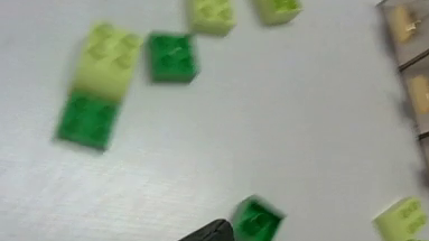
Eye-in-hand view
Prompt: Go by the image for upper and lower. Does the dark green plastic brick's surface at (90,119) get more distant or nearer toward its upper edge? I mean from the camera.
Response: more distant

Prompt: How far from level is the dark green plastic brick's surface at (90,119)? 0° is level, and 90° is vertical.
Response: 4°

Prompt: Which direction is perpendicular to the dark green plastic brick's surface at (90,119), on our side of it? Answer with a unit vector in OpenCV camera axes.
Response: [0.26, -0.28, -0.92]

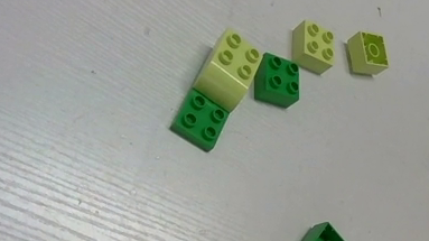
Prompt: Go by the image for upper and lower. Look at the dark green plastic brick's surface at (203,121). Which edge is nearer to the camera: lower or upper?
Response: lower

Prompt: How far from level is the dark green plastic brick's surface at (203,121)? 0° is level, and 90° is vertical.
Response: 2°

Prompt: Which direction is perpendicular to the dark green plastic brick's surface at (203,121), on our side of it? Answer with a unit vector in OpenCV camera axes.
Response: [0.40, -0.31, -0.86]

